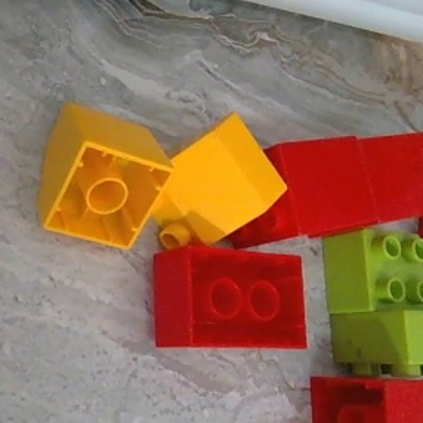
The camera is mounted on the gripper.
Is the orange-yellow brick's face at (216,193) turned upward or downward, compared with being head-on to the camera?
down
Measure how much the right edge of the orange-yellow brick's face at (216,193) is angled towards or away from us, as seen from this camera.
3 degrees away
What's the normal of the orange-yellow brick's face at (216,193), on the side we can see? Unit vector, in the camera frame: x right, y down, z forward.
x=0.05, y=0.23, z=-0.97
